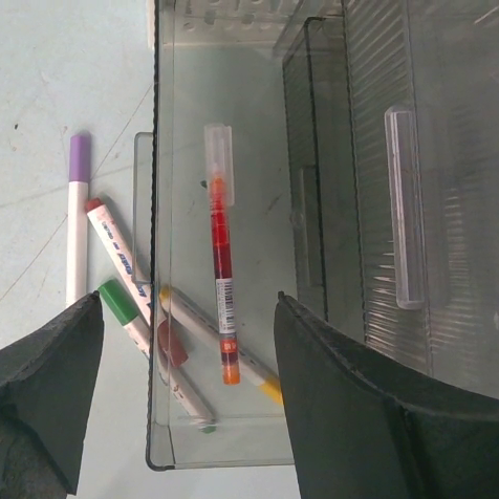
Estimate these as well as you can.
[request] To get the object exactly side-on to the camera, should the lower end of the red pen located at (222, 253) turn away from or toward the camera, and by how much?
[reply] Turn it away from the camera by 1°
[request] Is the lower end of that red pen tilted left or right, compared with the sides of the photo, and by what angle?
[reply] Right by 3°
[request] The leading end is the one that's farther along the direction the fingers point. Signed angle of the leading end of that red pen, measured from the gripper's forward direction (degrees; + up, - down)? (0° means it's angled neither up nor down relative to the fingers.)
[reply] 38
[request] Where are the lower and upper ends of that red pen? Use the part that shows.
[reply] (229, 384) and (215, 123)
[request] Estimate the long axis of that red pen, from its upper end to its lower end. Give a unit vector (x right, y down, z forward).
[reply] (0.06, 1.00, -0.02)
